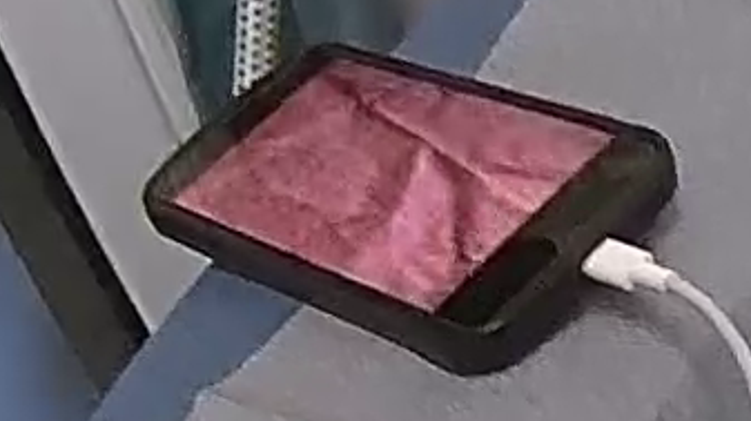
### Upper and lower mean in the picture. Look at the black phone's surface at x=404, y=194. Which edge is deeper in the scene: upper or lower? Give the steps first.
Normal (right, down, forward): x=-0.37, y=-0.77, z=-0.53
Result: The upper edge

